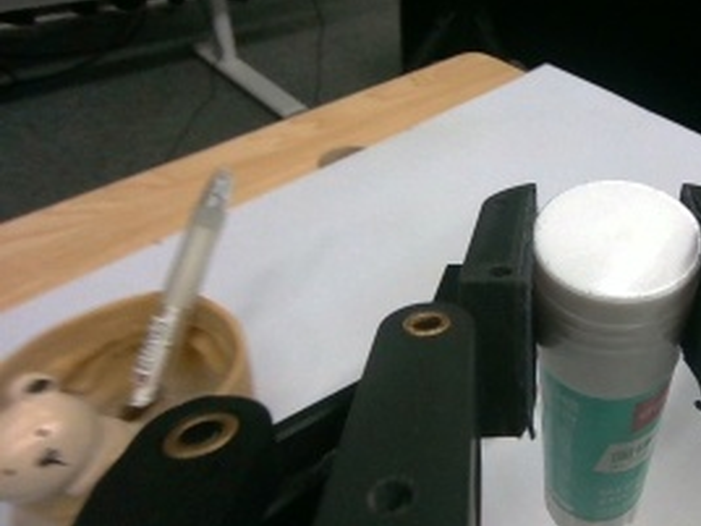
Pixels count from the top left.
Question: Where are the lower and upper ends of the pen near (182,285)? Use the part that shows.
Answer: (134,412) and (225,171)

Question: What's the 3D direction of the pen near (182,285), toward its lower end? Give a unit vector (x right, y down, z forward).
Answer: [-0.30, 0.95, 0.06]

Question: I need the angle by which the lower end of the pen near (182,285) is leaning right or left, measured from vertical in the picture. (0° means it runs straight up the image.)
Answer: 21° left

